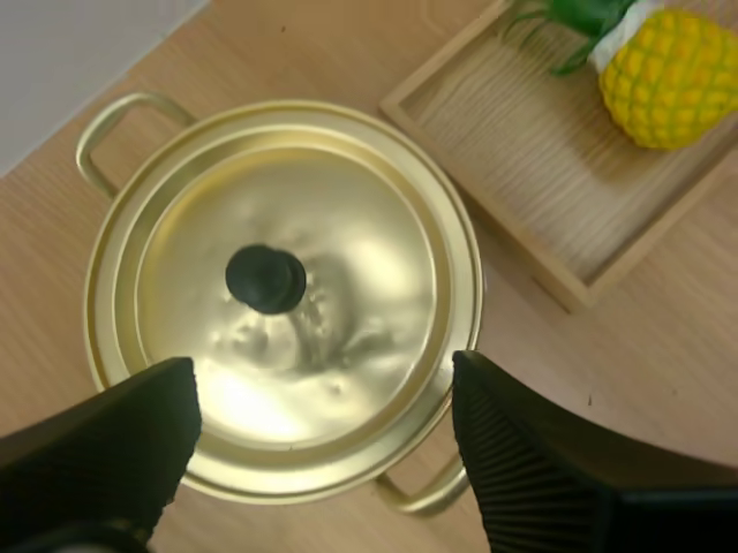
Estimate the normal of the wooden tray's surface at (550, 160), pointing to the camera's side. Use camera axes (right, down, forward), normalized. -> x=-0.07, y=-0.15, z=-0.99
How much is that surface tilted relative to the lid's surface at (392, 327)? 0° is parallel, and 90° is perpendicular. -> 1°
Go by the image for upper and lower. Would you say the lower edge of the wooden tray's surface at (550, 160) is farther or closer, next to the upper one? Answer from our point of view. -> closer
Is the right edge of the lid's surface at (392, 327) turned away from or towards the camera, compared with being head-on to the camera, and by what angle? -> 1° towards the camera
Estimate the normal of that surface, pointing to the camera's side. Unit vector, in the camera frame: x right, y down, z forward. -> x=-0.07, y=-0.17, z=-0.98
